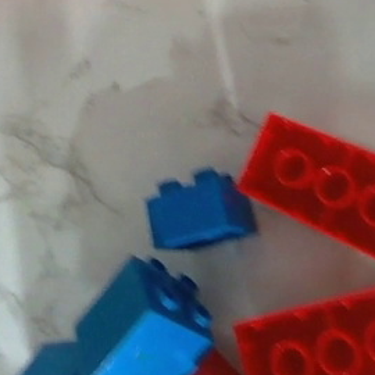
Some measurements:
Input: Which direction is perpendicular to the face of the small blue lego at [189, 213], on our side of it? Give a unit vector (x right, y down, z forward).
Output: (-0.45, -0.12, -0.89)
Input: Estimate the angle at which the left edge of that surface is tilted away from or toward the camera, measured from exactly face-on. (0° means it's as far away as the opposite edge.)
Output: 26° away
